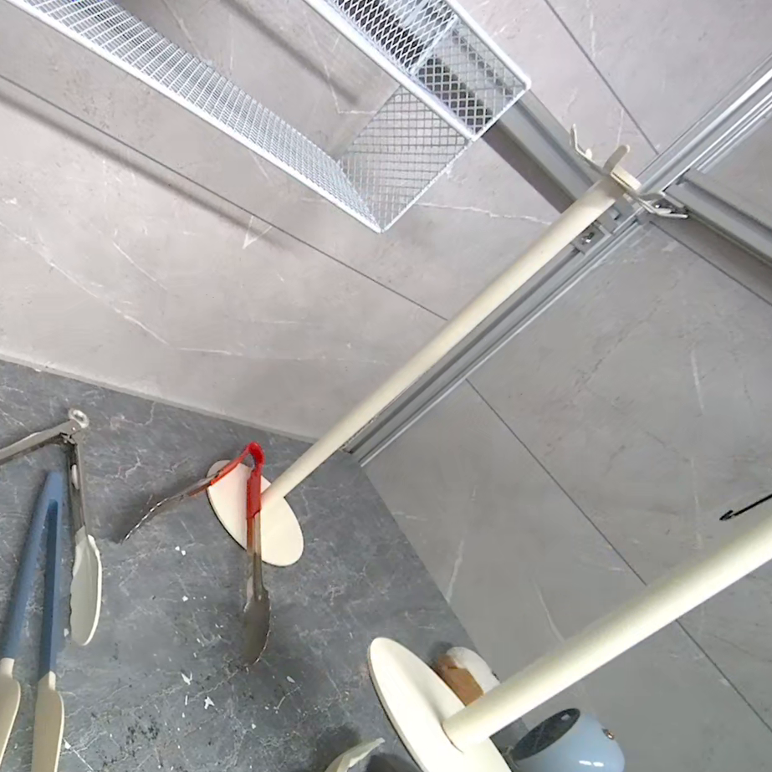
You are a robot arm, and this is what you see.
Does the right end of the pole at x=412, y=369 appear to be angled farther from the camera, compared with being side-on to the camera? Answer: No
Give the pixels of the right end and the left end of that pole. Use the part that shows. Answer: x=620, y=183 and x=263, y=503
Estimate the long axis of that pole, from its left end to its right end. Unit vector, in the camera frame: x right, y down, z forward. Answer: (0.70, -0.65, -0.30)
